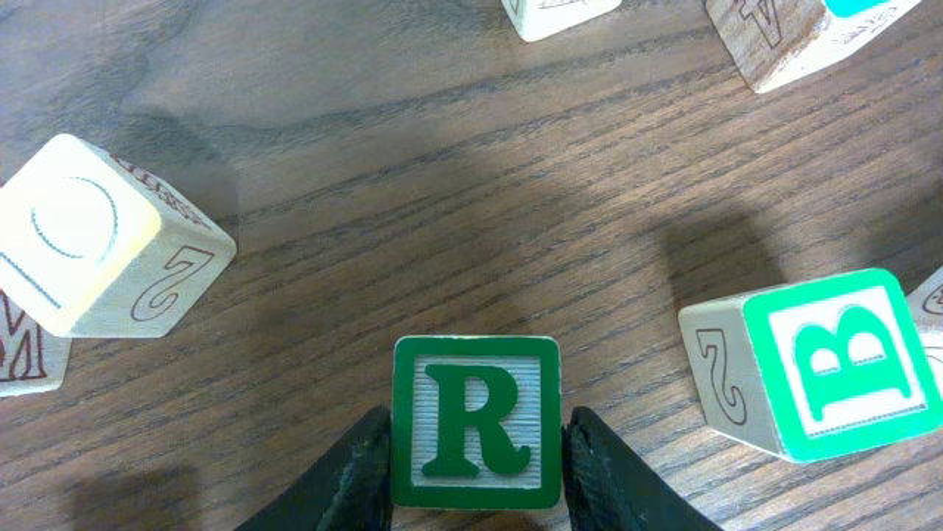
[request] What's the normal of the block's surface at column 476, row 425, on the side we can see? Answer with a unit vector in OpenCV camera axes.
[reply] (0.00, -0.14, -0.99)
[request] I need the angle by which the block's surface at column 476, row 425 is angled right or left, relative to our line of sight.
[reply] 0 degrees.
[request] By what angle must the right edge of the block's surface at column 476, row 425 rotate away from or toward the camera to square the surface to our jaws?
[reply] 0 degrees.
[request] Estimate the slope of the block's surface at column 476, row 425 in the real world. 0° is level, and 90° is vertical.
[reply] 1 degree.
